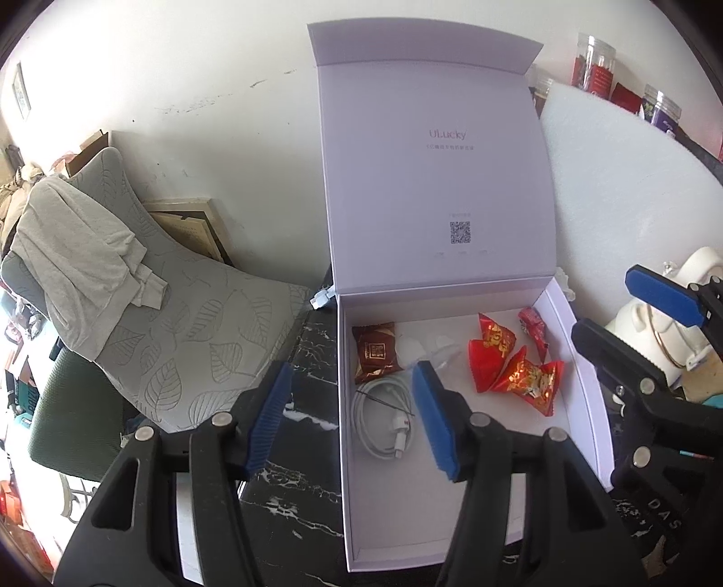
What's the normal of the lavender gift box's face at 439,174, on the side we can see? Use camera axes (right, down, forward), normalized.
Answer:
(-0.01, 0.18, -0.98)
